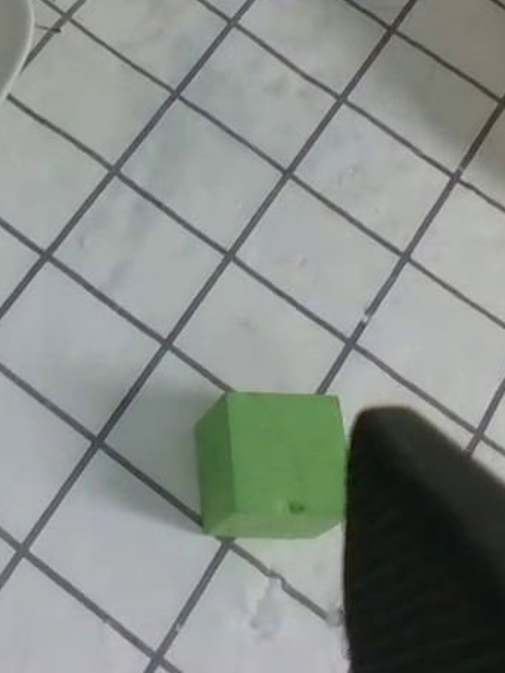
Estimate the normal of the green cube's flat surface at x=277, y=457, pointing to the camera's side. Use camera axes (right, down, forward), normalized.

[0.30, -0.34, -0.89]

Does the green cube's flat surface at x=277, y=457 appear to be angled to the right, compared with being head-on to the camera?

yes

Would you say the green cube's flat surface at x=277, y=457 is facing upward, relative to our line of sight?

yes

